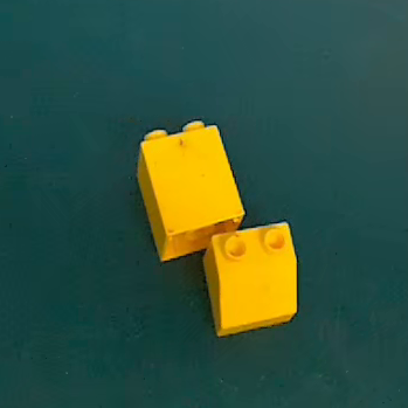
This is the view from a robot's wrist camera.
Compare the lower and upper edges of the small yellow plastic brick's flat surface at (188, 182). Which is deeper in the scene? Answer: upper
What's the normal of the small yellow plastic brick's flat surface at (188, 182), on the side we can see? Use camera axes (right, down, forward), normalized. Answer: (0.13, -0.33, -0.93)
